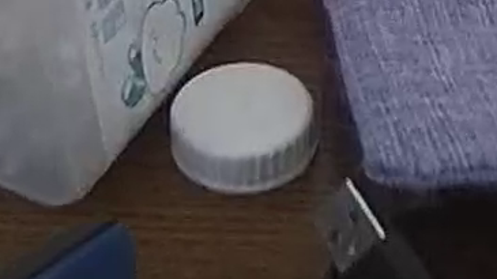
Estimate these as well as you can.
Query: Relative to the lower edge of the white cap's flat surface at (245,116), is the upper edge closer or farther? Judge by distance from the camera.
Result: Farther
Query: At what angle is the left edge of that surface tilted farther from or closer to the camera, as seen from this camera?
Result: 4 degrees farther
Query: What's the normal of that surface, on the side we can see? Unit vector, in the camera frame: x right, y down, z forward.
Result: x=-0.05, y=-0.72, z=-0.69
